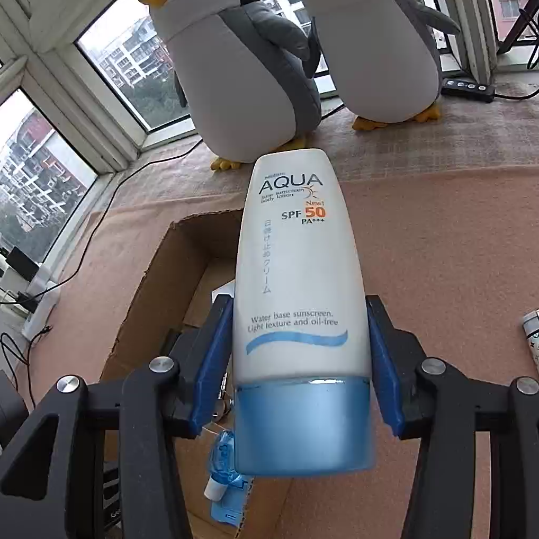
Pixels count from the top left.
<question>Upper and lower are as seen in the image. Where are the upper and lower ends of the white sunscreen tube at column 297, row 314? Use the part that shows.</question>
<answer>column 288, row 150 and column 306, row 475</answer>
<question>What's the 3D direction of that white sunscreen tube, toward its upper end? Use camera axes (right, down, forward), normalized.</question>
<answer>[0.00, -0.89, 0.47]</answer>
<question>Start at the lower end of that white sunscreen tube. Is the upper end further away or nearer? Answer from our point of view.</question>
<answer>Further away.</answer>
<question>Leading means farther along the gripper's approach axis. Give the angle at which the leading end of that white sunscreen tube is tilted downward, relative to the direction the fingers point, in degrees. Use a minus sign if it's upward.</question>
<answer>-39</answer>
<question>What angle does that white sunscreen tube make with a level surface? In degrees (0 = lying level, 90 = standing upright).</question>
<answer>6 degrees.</answer>
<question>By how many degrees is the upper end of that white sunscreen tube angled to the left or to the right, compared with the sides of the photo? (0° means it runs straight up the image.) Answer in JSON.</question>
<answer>{"direction": "left", "degrees": 3}</answer>
